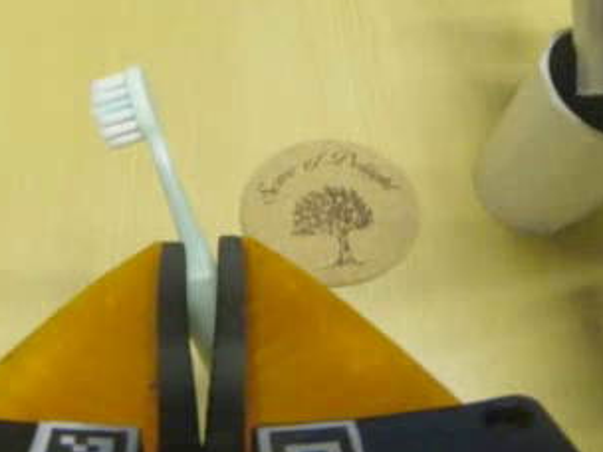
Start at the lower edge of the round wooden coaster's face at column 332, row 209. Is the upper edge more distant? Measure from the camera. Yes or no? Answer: yes
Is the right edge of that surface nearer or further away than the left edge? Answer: further away
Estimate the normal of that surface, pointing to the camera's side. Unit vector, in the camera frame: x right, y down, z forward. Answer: [0.12, -0.33, -0.94]
